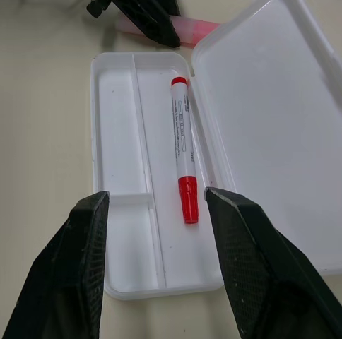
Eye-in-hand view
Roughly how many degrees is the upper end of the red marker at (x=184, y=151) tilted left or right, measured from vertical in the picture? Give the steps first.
Ends: upper (x=178, y=77); lower (x=190, y=223)
Result: 5 degrees left
